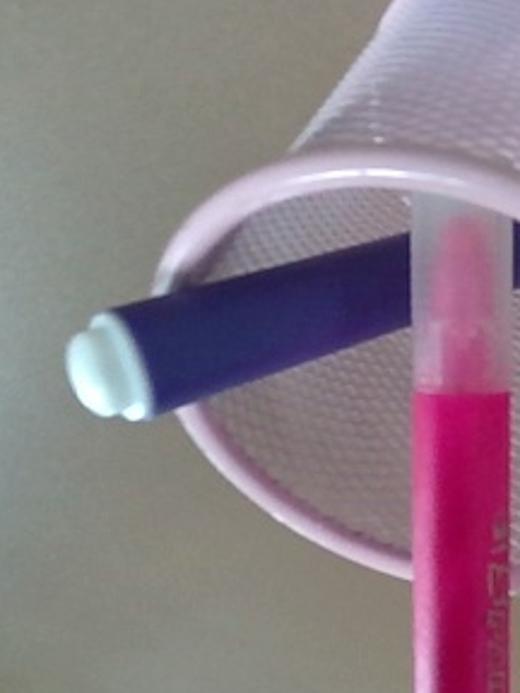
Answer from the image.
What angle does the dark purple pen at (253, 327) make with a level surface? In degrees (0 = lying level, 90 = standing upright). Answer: 53 deg.
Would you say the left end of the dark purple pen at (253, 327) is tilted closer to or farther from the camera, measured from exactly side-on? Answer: Closer to the camera.
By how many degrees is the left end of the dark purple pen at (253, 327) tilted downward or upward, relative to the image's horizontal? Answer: Downward by 17 deg.
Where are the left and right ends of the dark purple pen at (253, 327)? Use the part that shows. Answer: (71, 383) and (420, 276)
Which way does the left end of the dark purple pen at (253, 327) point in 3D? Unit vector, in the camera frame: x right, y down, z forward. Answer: x=-0.87, y=0.30, z=-0.40
